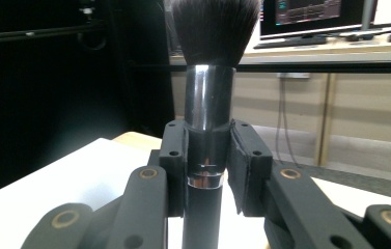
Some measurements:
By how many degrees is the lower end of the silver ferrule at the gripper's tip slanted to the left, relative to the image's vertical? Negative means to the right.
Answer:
6
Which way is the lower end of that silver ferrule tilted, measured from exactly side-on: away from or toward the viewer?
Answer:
away
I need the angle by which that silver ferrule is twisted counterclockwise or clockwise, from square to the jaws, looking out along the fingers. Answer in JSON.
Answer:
{"direction": "CW", "degrees": 5}
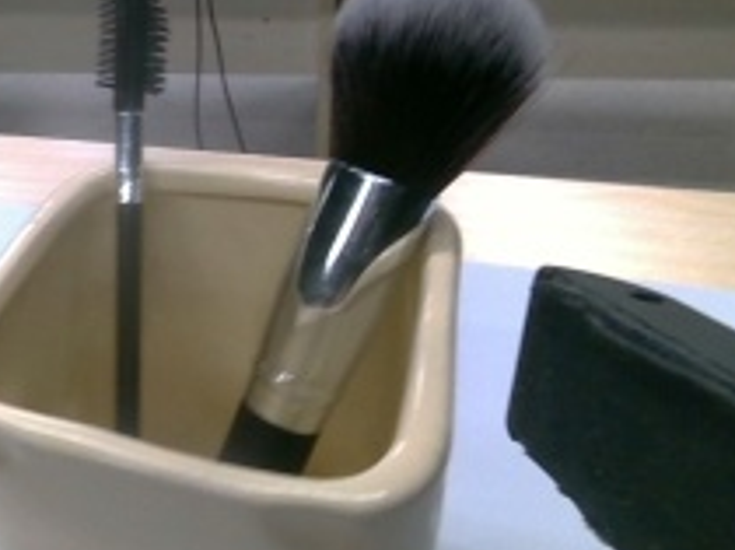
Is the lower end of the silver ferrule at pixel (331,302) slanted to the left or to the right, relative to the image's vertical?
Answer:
left
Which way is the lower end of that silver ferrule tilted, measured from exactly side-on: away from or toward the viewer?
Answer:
away
